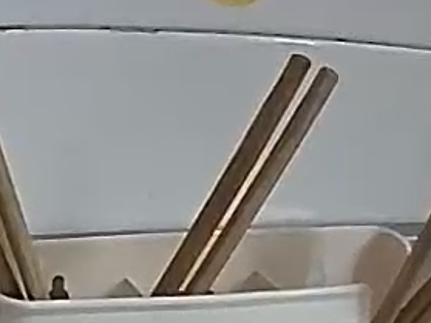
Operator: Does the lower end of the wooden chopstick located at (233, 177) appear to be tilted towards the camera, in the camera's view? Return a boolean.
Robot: False
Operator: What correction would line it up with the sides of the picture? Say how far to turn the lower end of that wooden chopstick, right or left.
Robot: Turn it right by 30°.
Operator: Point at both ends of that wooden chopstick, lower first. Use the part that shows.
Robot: (162, 299) and (303, 55)
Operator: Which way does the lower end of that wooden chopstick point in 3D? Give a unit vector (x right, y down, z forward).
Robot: (-0.48, 0.84, 0.25)
